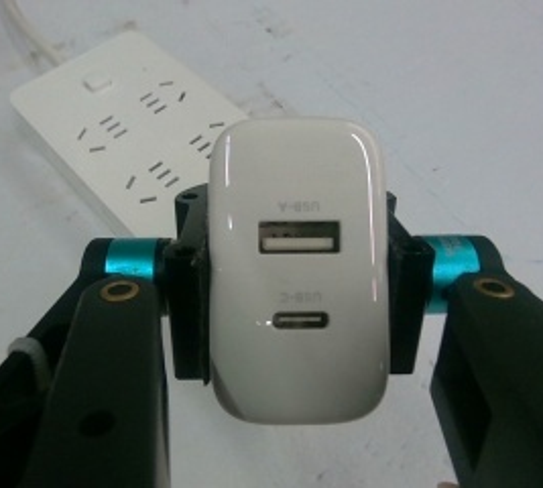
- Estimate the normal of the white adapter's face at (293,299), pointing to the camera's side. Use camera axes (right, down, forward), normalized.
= [-0.01, -0.05, -1.00]
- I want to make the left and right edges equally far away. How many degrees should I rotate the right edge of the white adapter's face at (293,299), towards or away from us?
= turn it towards us by 2 deg
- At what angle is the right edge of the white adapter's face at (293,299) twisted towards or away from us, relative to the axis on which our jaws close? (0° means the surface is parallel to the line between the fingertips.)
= towards us by 4 deg
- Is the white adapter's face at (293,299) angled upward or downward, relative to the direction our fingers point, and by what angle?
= upward by 20 deg
